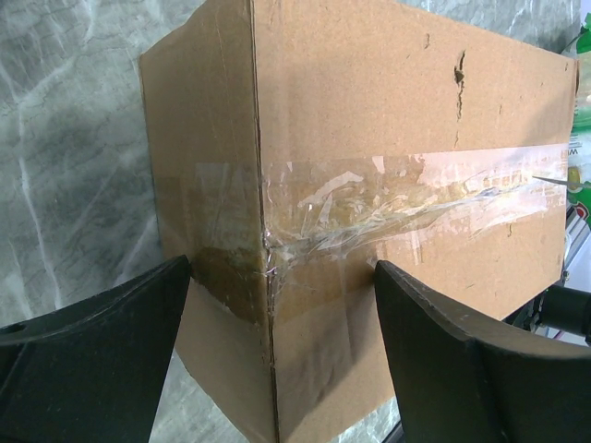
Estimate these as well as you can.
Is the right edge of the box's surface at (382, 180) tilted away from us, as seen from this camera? Yes.
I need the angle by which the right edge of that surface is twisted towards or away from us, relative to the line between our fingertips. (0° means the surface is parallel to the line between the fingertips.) Away by 38 deg.
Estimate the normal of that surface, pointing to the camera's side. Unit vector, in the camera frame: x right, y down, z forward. (0.61, 0.12, -0.79)
